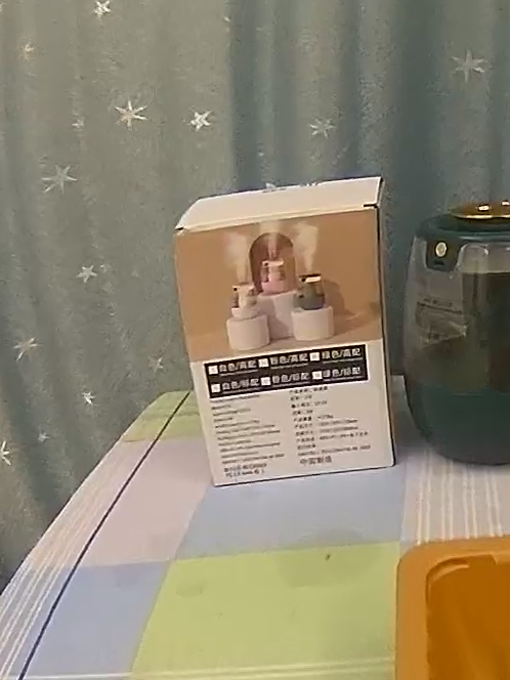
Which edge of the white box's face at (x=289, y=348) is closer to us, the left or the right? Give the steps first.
Normal (right, down, forward): [-0.18, 0.31, -0.93]
Result: The right edge
